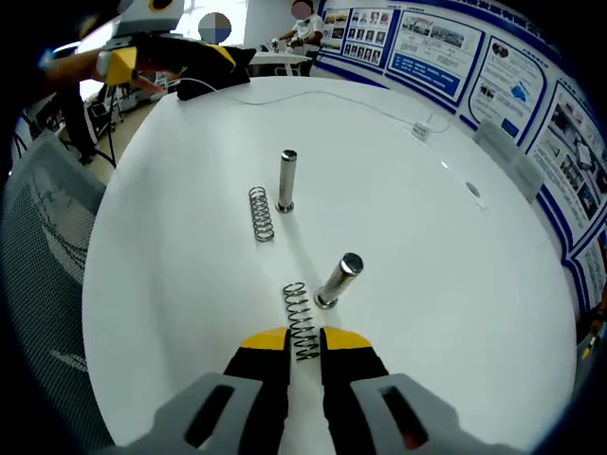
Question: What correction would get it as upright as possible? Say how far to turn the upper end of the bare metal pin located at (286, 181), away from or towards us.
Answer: Turn it 2° away from us.

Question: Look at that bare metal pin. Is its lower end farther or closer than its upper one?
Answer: Farther.

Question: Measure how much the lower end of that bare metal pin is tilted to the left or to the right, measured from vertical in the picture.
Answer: 4° to the left.

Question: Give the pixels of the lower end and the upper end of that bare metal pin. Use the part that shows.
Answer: (284, 212) and (289, 150)

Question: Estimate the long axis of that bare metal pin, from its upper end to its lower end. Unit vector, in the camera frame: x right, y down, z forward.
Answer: [-0.11, 0.58, 0.81]

